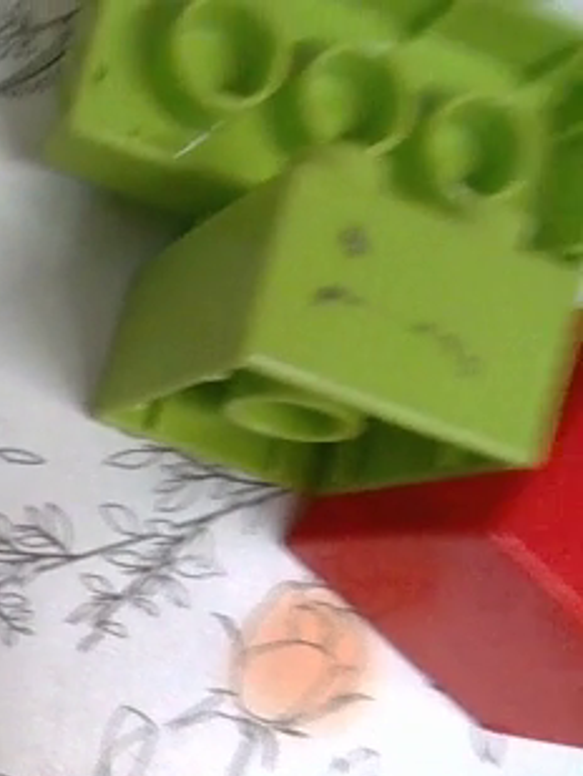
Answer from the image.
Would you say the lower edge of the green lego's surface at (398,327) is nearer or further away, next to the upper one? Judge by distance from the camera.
nearer
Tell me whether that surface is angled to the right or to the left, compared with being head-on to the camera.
right
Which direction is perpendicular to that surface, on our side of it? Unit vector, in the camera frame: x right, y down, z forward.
[0.56, -0.17, -0.81]
